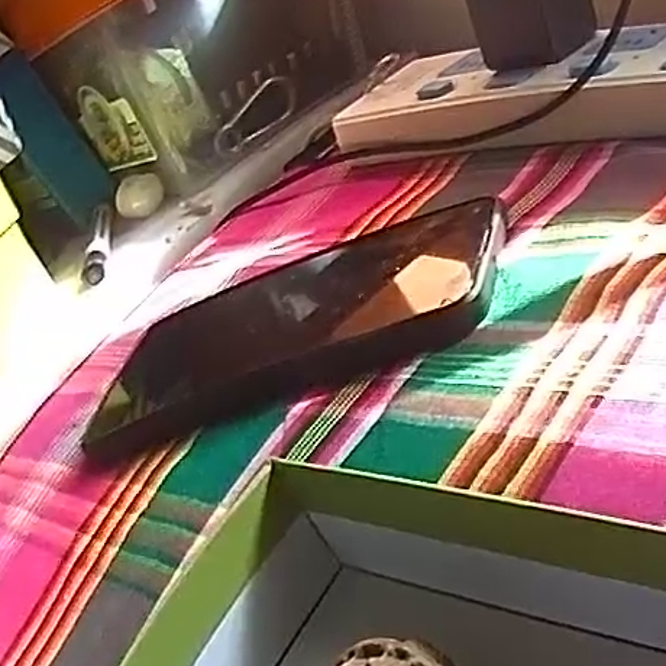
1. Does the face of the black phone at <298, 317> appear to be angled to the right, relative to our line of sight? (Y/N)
N
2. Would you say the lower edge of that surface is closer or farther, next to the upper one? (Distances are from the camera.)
Closer
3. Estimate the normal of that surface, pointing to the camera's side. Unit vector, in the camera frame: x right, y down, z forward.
x=-0.45, y=-0.78, z=-0.44
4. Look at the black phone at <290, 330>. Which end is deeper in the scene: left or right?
Left
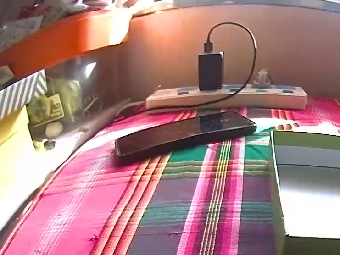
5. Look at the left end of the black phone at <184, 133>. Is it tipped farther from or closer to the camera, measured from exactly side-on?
Closer
